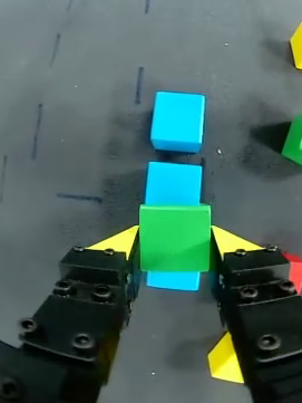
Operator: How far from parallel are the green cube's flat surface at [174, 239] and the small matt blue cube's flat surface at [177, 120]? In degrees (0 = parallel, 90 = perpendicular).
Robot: 3 degrees.
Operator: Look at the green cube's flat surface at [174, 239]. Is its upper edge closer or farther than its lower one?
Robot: Closer.
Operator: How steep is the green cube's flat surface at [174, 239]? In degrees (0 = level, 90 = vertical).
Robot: 2 degrees.
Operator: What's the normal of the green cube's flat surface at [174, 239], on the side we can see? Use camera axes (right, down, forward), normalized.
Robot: (-0.10, 0.07, -0.99)
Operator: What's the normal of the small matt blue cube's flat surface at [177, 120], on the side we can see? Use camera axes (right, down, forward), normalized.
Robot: (-0.12, 0.03, -0.99)
